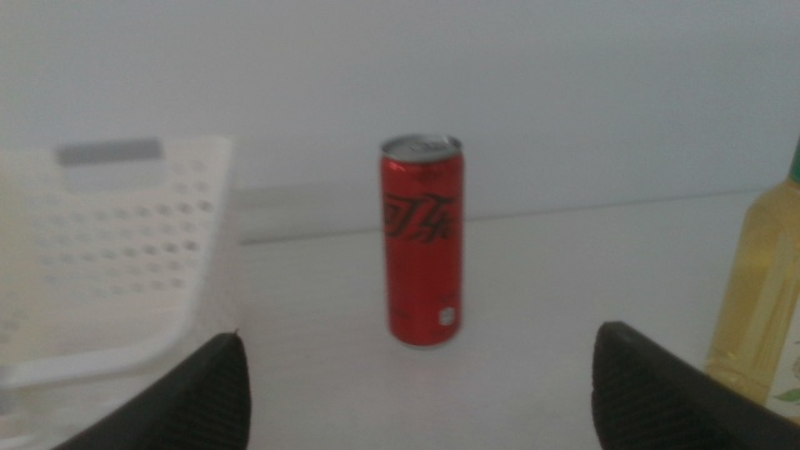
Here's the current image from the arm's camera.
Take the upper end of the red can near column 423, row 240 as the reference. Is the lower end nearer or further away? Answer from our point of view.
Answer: further away
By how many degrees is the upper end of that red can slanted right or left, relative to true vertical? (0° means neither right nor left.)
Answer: right by 1 degree
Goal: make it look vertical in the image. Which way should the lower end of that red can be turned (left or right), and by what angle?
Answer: 0 degrees
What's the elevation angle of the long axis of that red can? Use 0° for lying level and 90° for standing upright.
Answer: 87 degrees
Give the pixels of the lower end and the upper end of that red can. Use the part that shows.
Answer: column 423, row 345 and column 423, row 135
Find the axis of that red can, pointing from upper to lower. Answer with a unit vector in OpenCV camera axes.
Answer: x=0.02, y=0.91, z=0.41
